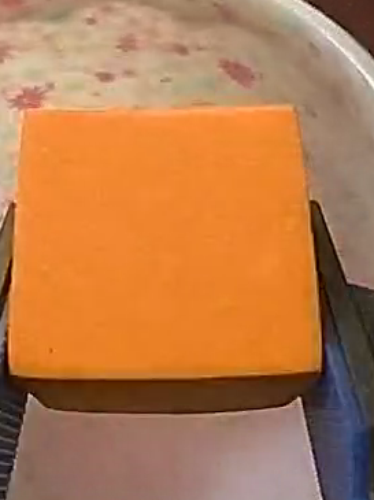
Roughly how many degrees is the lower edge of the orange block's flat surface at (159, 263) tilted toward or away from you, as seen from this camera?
18 deg toward me.
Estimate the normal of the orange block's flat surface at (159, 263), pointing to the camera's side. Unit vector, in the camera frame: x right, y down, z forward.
x=0.02, y=-0.32, z=-0.95
